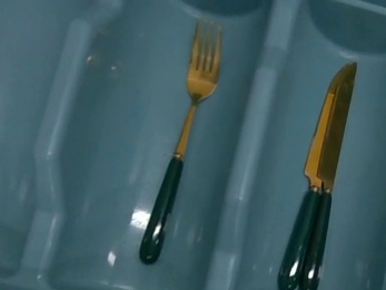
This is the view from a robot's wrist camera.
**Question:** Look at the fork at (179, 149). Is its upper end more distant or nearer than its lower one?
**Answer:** more distant

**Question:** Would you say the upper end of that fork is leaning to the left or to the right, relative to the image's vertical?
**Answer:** to the right

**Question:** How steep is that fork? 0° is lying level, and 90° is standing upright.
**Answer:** 1°

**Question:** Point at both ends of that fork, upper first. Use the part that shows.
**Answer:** (217, 25) and (145, 263)

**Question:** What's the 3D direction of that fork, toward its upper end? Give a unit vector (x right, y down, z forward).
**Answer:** x=0.30, y=-0.91, z=0.31

